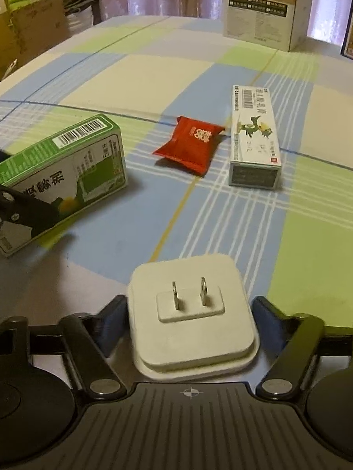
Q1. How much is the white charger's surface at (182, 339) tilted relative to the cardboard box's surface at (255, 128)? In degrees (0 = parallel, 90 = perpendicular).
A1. 6 degrees

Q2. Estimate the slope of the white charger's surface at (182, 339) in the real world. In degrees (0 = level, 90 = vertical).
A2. 5 degrees

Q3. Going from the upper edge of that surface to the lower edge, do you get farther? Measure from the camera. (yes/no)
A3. no

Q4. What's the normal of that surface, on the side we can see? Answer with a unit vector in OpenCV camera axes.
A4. x=-0.04, y=-0.65, z=-0.76

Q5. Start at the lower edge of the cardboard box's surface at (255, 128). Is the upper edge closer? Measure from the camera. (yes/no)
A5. no

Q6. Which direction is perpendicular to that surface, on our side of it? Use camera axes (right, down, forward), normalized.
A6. x=-0.07, y=-0.56, z=-0.83

